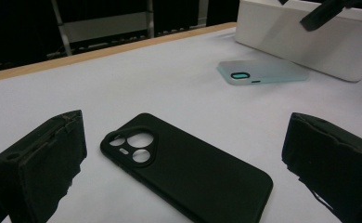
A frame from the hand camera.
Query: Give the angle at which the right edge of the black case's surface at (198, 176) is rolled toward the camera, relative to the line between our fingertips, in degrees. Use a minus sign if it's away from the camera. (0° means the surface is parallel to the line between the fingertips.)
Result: 0
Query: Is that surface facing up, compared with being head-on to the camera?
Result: Yes.
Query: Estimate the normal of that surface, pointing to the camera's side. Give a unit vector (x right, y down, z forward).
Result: x=0.06, y=-0.78, z=-0.62
